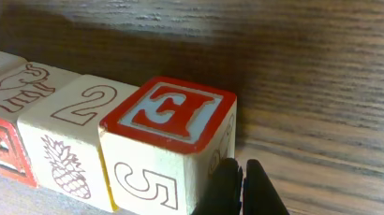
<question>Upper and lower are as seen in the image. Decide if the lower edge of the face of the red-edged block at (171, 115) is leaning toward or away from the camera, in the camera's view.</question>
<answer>toward</answer>
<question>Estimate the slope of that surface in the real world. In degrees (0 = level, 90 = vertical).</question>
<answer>86 degrees</answer>
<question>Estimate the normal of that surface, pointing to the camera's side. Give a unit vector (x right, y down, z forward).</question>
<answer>x=-0.06, y=-0.76, z=-0.65</answer>
